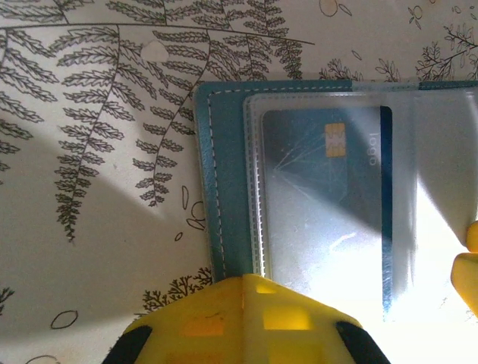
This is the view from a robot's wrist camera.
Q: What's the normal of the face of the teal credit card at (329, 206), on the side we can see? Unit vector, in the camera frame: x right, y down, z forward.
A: [0.38, 0.11, -0.92]
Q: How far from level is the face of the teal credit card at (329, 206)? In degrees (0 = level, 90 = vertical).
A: 5°
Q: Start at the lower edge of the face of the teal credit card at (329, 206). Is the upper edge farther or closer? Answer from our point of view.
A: closer
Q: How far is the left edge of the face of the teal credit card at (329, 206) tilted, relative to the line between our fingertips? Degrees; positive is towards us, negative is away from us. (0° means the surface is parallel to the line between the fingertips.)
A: 23
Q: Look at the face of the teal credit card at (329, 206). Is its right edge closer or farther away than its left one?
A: farther away
